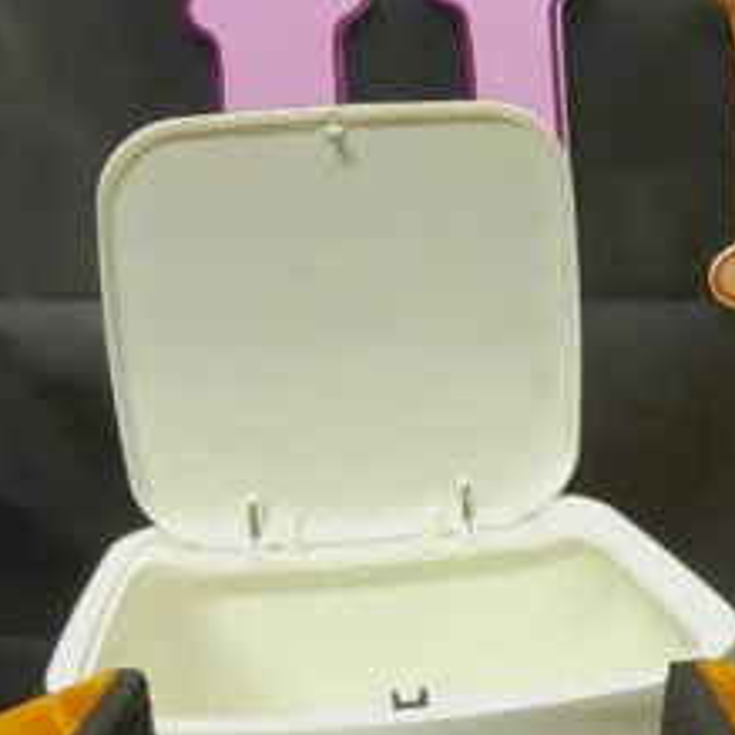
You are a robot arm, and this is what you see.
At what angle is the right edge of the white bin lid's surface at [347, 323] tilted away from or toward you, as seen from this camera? 4 deg away
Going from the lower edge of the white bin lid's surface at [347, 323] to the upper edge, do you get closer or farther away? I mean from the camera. closer
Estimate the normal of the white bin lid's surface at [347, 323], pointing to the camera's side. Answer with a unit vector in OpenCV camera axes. x=0.09, y=0.26, z=-0.96
